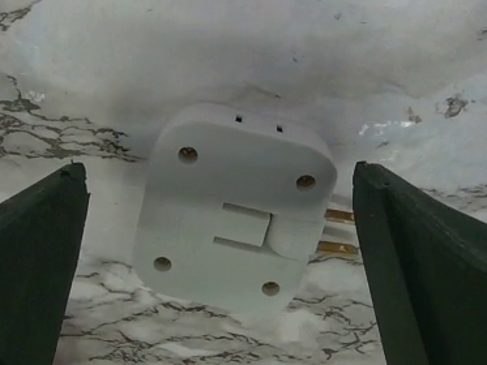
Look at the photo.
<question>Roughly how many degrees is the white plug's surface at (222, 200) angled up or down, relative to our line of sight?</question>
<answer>30 deg down</answer>
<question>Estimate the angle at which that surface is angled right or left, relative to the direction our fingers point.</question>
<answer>0 deg</answer>
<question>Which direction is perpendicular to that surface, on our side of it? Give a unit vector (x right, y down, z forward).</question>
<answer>[-0.01, 0.47, -0.88]</answer>
